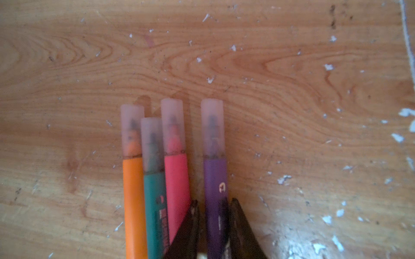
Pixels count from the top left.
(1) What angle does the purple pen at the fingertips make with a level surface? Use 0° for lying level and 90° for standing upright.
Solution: 7 degrees
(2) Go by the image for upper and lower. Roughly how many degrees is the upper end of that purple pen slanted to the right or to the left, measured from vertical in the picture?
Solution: 2 degrees left
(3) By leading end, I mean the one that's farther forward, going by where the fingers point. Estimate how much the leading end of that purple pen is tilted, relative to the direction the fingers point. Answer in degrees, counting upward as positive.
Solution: 52
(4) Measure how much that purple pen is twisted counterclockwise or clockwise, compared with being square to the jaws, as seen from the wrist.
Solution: 2 degrees CCW
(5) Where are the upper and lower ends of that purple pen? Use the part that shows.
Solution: (212, 98) and (219, 258)
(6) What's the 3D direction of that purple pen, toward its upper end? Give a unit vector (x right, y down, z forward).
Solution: (-0.03, -0.98, 0.17)
